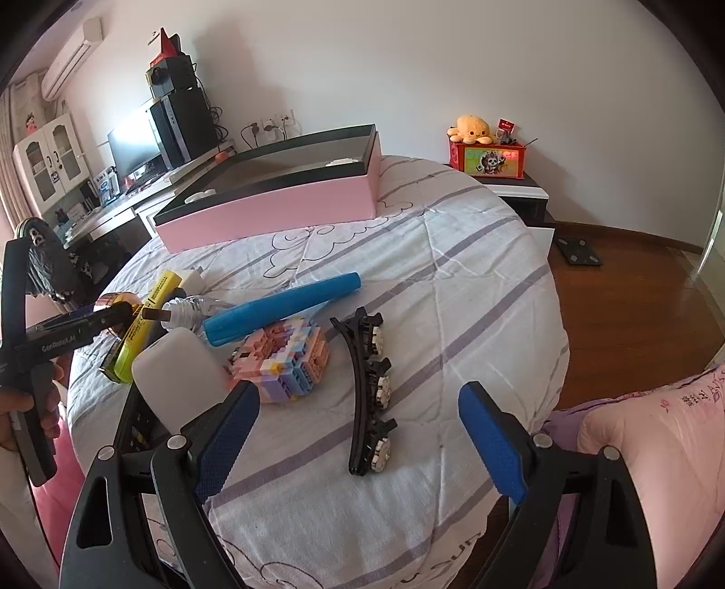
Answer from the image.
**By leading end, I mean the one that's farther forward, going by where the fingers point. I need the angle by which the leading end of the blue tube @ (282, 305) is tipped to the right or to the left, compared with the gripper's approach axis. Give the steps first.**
Ends: right (359, 277); left (206, 335)
Axis, left to right (right, down, forward): x=0.80, y=-0.31, z=0.51
Fingers: x=-0.02, y=-0.20, z=0.98
Result: Right by 56 degrees

